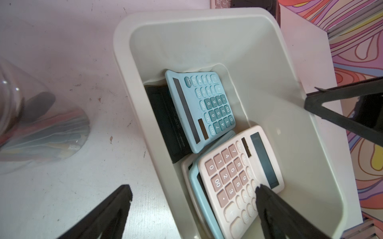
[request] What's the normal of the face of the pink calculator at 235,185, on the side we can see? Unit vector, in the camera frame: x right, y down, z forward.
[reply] x=0.46, y=-0.22, z=-0.86
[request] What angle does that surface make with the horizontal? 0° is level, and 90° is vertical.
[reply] 6 degrees
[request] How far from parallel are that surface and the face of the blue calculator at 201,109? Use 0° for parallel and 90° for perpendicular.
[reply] 10 degrees
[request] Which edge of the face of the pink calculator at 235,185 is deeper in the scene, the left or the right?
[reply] Right
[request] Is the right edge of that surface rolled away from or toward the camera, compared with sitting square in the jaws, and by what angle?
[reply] 28 degrees away
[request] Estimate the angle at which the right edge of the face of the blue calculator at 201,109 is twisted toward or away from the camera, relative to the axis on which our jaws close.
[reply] 37 degrees away
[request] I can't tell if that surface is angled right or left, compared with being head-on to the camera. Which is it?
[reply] Right
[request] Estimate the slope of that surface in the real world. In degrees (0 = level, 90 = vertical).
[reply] 15 degrees
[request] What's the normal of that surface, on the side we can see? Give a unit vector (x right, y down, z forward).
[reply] x=0.60, y=-0.21, z=-0.77
